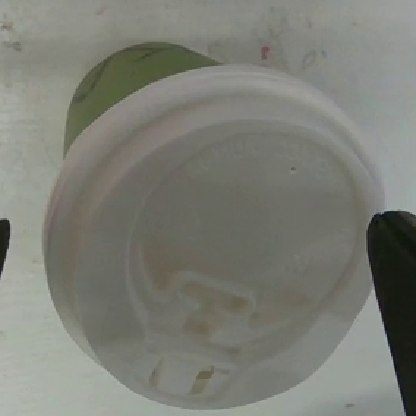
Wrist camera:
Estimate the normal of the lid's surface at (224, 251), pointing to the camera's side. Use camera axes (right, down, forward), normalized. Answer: (0.27, 0.41, -0.87)
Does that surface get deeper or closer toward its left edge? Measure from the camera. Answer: closer
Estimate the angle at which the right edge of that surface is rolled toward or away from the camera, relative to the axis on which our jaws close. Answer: 14° away from the camera
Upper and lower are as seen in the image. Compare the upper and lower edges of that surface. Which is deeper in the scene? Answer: the lower edge
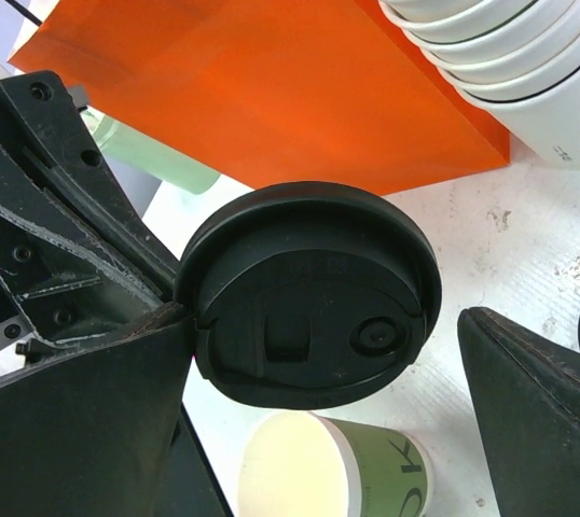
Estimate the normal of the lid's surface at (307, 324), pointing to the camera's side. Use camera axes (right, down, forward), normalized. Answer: (0.00, 0.53, -0.85)
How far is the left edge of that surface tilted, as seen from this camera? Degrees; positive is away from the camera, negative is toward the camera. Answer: -2
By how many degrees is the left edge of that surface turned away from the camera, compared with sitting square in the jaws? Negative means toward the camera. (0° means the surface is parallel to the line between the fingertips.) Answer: -4
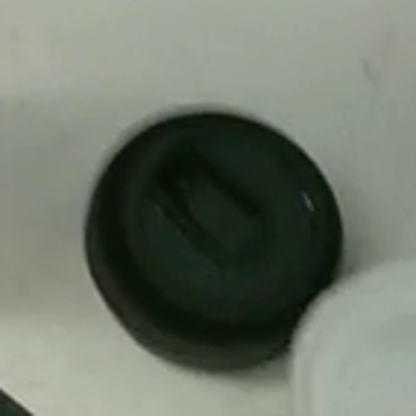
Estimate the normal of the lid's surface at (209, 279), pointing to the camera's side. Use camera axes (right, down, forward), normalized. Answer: (0.17, -0.22, -0.96)
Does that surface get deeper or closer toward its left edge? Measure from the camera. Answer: closer
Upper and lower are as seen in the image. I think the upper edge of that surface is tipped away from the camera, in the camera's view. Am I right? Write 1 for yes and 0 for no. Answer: 1
